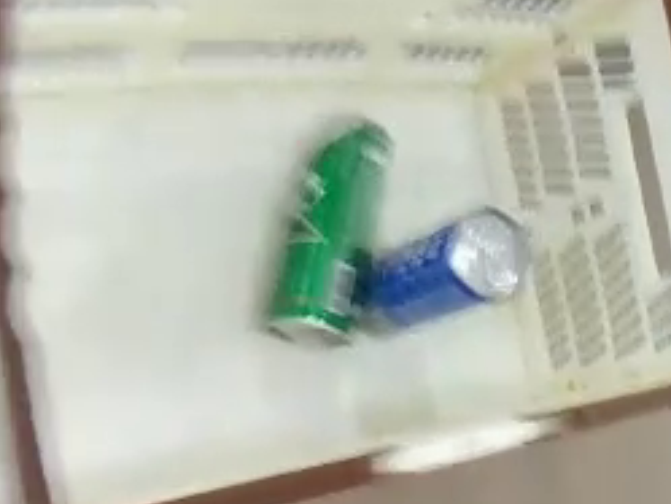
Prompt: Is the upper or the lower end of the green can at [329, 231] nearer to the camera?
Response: the lower end

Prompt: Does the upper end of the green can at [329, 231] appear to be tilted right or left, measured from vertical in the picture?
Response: right

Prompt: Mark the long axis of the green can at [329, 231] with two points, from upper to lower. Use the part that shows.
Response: [361, 120] and [301, 342]

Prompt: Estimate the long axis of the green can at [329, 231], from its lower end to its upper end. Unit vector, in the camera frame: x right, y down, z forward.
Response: [0.23, -0.92, 0.32]

